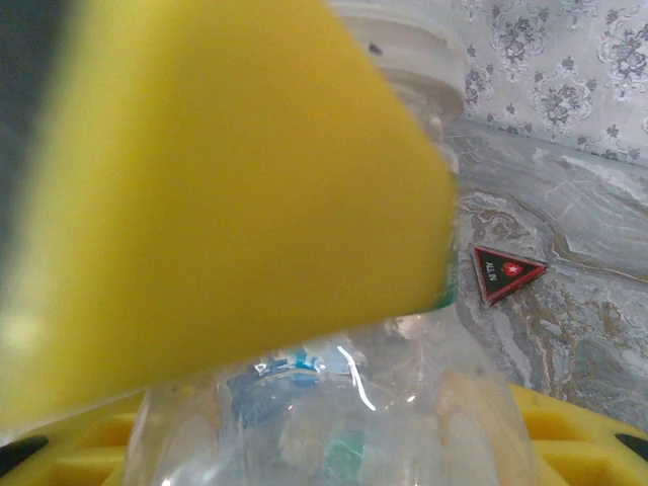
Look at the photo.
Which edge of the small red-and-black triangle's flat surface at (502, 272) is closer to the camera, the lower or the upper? Lower.
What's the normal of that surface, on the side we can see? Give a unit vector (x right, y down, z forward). [-0.24, -0.68, -0.69]
